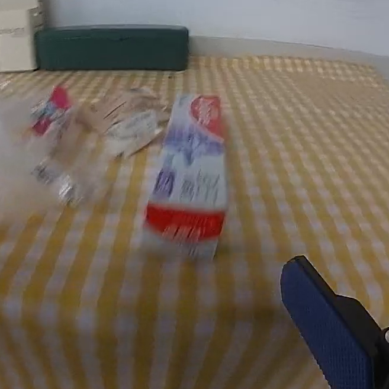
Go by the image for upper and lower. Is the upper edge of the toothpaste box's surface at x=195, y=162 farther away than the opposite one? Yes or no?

yes

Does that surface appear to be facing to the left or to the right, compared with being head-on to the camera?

right

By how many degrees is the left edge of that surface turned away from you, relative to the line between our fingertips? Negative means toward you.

0

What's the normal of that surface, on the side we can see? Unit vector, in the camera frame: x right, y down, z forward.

[0.09, -0.83, -0.56]

